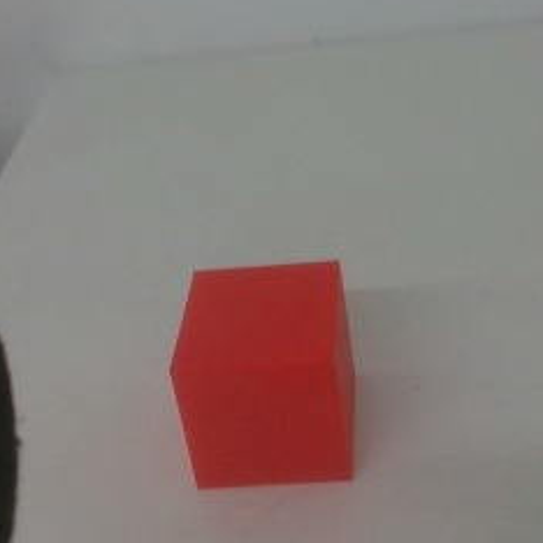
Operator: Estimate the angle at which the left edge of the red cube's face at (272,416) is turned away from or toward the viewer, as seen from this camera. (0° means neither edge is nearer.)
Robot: 3 degrees away from the viewer
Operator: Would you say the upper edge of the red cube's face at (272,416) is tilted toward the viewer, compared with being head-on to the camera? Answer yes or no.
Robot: yes
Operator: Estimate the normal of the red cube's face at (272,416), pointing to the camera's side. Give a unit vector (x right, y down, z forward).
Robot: (-0.04, 0.58, -0.81)
